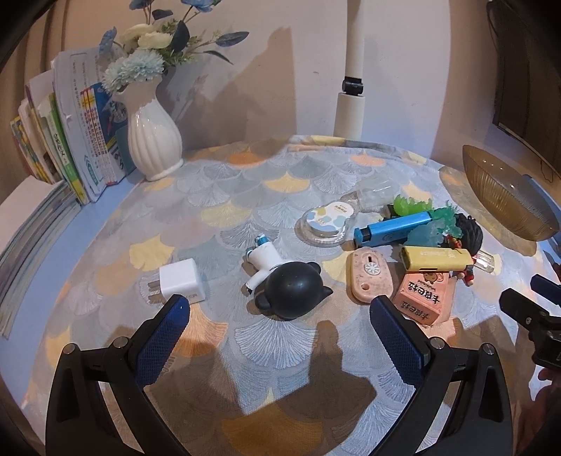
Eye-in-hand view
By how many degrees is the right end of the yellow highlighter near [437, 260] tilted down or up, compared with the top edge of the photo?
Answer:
down by 1°
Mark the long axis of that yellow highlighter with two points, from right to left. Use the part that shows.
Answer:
[473, 260] and [400, 259]
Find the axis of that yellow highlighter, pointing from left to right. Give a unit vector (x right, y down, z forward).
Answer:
(1.00, 0.06, -0.06)
